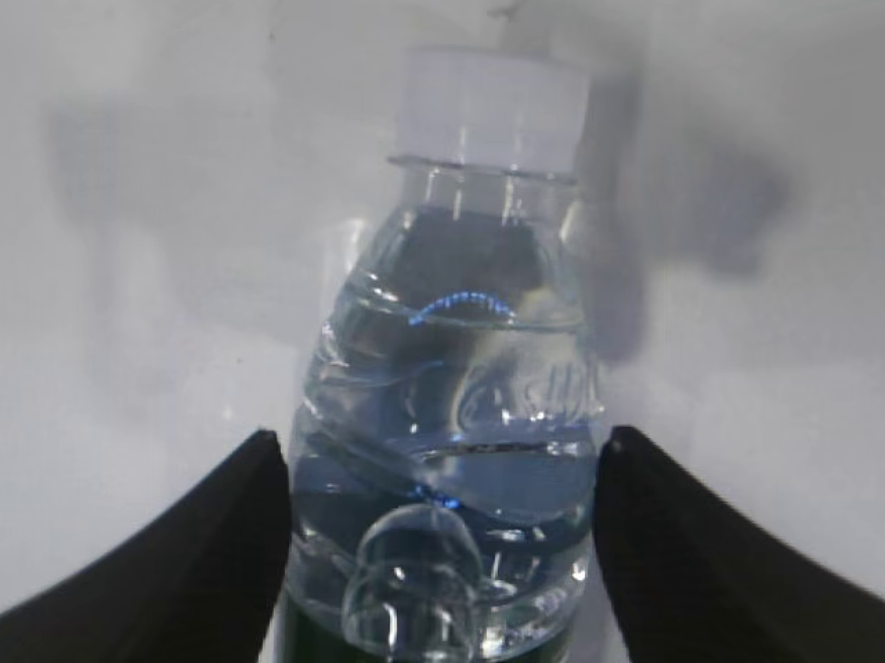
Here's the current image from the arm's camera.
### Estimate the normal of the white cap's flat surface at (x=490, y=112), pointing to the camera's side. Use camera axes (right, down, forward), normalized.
(-0.14, 0.29, -0.95)

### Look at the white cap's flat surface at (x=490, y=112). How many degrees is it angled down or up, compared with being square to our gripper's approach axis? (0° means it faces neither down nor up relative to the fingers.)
10° up.

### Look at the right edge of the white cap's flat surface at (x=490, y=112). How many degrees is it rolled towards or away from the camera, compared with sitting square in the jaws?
9° towards the camera.

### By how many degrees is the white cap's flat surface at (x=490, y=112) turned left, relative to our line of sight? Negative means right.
4

